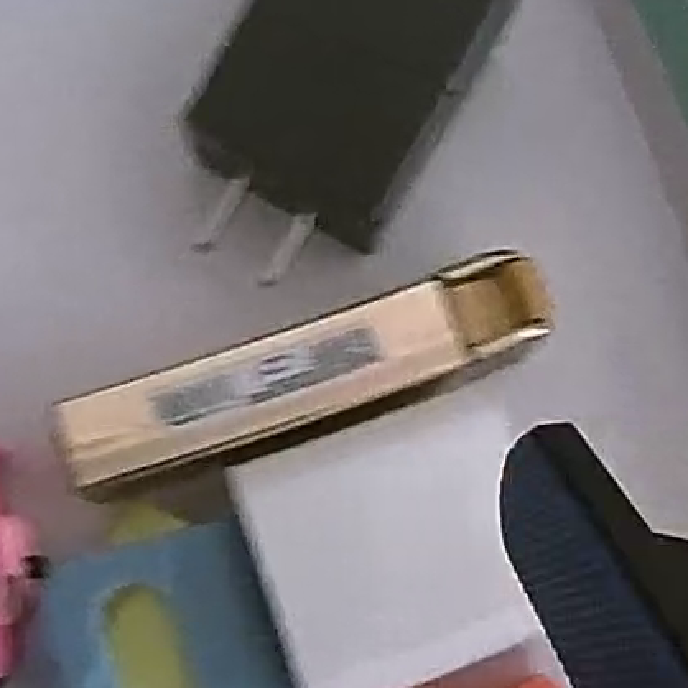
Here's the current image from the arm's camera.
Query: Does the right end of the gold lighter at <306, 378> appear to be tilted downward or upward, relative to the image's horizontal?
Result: Up.
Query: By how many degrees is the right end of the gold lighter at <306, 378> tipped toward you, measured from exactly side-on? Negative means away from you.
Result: -7
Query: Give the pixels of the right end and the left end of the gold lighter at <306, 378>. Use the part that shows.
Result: <549, 290> and <59, 455>
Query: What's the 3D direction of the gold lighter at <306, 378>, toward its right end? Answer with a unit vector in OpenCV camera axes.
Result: [0.93, -0.32, 0.16]
